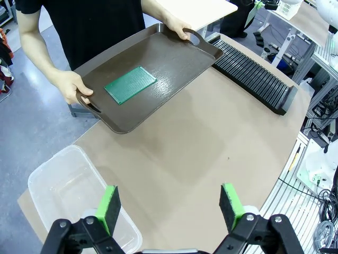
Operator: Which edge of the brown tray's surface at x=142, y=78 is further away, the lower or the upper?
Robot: Upper.
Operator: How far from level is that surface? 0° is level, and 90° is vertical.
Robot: 4°.
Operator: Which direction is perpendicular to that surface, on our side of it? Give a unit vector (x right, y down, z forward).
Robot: (-0.01, -0.49, -0.87)
